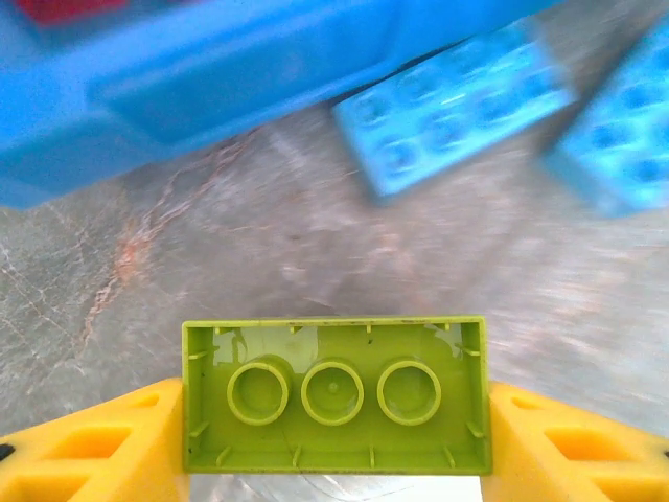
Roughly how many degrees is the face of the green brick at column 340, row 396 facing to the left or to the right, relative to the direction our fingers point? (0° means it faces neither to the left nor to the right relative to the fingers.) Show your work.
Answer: Normal (right, down, forward): x=-0.07, y=-0.14, z=-0.99
Fingers: x=0.00, y=-0.43, z=0.90
Result: 4 degrees left
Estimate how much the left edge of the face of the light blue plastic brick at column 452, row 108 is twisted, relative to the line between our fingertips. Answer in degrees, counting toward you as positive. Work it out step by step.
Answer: Normal (right, down, forward): x=0.05, y=-0.05, z=-1.00
Line between the fingertips: x=1.00, y=-0.02, z=-0.01
Result: 4
